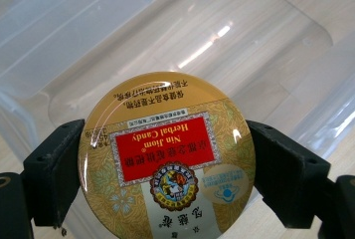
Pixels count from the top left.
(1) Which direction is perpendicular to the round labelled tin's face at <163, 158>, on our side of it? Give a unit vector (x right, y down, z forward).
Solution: x=0.19, y=-0.14, z=-0.97
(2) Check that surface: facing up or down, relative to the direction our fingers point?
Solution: Up
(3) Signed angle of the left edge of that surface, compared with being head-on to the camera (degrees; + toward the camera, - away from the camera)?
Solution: 7
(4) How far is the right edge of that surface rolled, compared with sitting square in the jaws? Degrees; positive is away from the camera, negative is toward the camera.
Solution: 2
